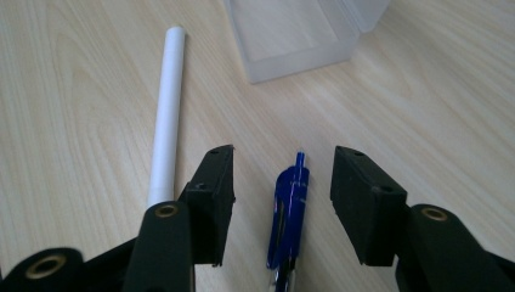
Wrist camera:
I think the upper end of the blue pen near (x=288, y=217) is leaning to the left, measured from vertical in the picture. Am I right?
Nope.

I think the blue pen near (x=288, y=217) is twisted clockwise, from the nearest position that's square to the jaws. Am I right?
Yep.

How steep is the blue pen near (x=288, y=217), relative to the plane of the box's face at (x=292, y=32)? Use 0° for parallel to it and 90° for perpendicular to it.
4 degrees.

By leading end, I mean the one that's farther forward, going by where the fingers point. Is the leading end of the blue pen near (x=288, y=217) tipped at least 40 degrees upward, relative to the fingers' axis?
Yep.

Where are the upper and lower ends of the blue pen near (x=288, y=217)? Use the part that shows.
(x=297, y=151) and (x=277, y=291)

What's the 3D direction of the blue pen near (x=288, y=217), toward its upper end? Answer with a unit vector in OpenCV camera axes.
x=0.19, y=-0.93, z=0.32

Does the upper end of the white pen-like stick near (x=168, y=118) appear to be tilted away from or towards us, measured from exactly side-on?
Away.

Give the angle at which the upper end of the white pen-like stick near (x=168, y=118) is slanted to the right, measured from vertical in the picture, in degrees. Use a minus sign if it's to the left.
5

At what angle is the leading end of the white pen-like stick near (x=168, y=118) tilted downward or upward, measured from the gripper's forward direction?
49 degrees up.

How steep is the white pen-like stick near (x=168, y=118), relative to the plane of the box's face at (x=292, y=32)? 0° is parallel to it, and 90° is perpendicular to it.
1 degree.

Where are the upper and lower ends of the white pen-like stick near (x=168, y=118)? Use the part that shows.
(x=177, y=26) and (x=159, y=207)

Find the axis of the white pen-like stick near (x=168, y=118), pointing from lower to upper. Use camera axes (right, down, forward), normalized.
x=-0.05, y=-0.92, z=0.39

